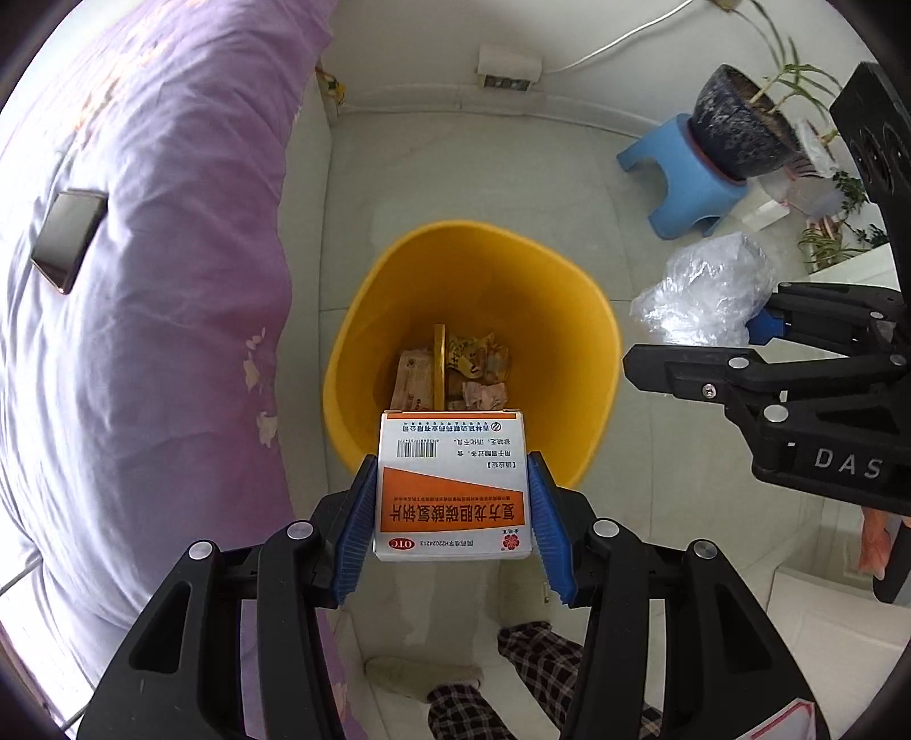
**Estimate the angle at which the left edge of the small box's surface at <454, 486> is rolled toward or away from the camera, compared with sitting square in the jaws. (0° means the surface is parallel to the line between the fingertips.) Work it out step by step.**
Normal (right, down, forward): x=0.03, y=-0.51, z=-0.86
Line between the fingertips: x=1.00, y=0.01, z=0.02
Result: 0°

